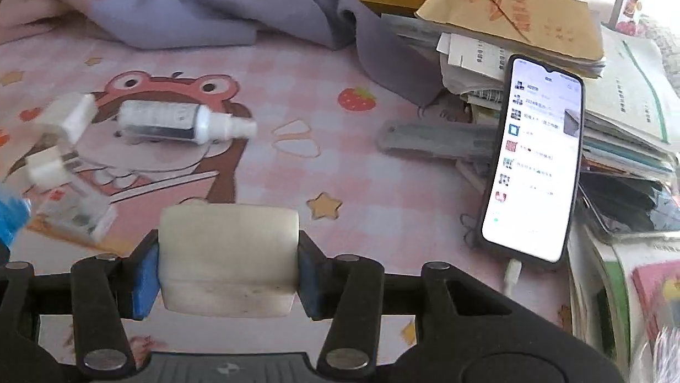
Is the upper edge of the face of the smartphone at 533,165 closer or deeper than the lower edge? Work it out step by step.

Normal (right, down, forward): [-0.06, -0.27, -0.96]
Result: Deeper

